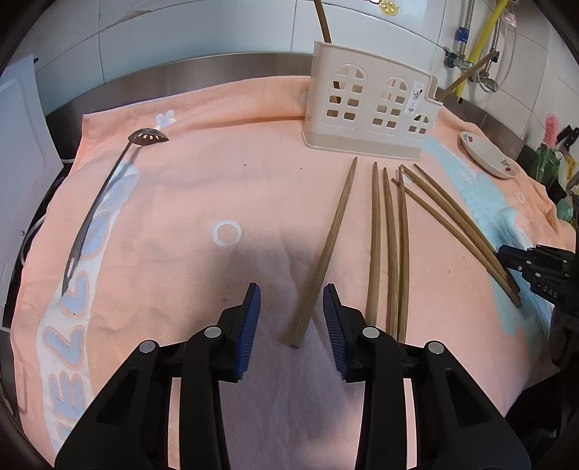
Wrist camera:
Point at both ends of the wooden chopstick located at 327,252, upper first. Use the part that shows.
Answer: 356,156 and 293,346
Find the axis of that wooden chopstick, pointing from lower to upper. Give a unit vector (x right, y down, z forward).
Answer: (0.35, -0.72, 0.60)
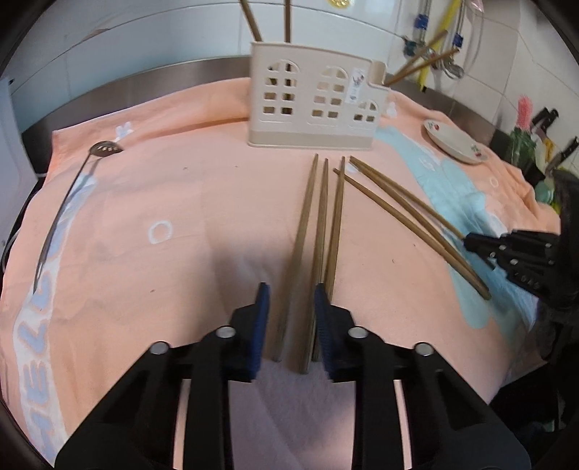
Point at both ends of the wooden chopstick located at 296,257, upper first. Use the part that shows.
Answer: 317,153 and 273,361
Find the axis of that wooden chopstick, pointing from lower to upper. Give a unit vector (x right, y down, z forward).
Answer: (0.19, -0.75, 0.63)
